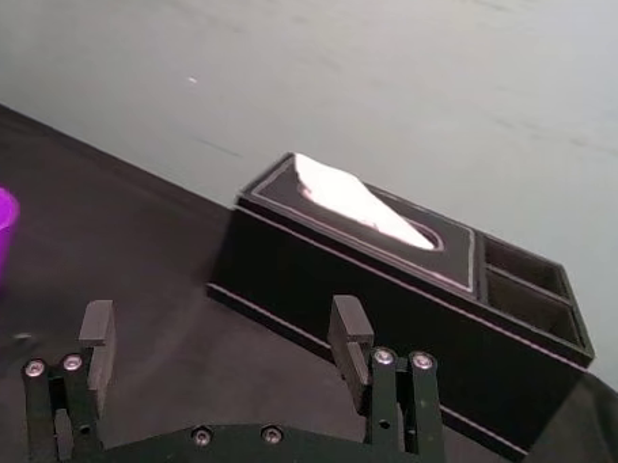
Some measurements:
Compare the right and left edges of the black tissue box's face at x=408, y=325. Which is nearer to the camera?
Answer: Right.
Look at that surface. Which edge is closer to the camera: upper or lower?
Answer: Upper.
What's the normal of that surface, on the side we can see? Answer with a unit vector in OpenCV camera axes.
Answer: [-0.28, 0.38, -0.88]
